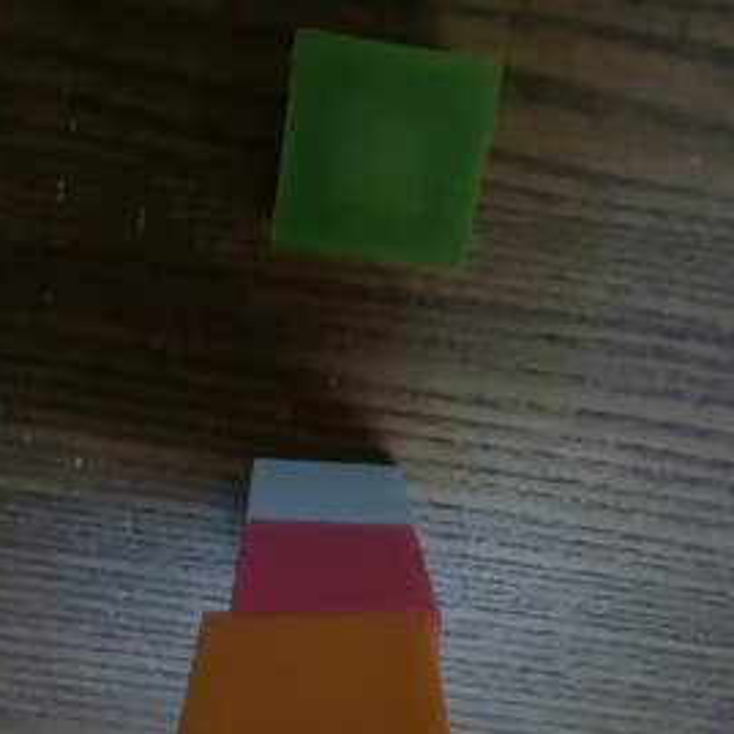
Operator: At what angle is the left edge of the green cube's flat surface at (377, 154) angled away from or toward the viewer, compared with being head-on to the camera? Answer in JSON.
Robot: {"direction": "toward", "degrees": 5}
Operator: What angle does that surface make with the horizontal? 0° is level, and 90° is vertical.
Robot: 1 degree
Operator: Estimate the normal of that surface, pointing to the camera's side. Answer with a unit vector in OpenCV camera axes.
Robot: [0.08, 0.25, -0.96]
